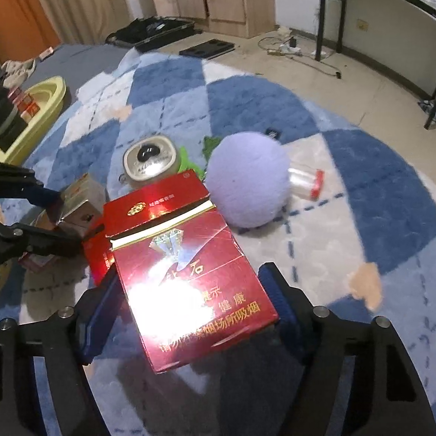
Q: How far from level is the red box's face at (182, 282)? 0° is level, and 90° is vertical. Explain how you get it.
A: Normal (right, down, forward): (-0.06, -0.45, -0.89)
Up: (-0.15, -0.43, -0.89)
Result: 5 deg
